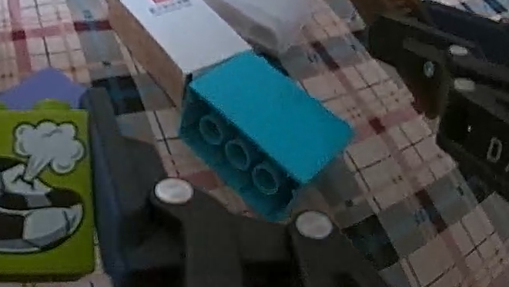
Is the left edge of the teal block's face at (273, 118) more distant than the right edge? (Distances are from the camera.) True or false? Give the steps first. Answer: Normal (right, down, forward): x=0.27, y=-0.63, z=-0.73
Result: false
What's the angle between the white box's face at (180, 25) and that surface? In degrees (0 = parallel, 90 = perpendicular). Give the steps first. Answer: Normal (right, down, forward): x=0.25, y=-0.62, z=-0.74
Other normal: x=0.27, y=-0.63, z=-0.73
Result: 2°
